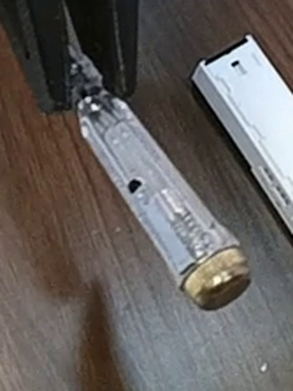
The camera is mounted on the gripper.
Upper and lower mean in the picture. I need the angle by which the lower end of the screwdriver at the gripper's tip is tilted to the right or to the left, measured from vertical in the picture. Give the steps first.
Ends: lower (230, 302); upper (61, 53)
Result: 34° to the right
